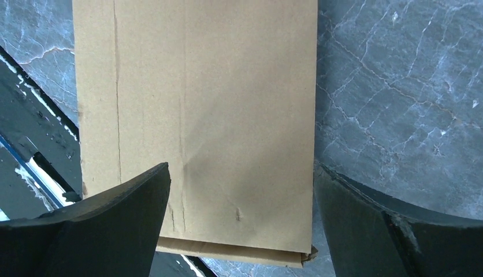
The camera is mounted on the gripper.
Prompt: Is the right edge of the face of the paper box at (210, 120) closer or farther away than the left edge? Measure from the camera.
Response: Closer

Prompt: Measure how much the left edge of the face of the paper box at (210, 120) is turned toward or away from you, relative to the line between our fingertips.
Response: 11° away

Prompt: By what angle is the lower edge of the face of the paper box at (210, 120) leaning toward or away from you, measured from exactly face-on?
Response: 1° away

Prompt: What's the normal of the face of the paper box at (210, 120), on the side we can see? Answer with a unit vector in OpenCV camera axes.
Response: x=-0.20, y=0.08, z=-0.98

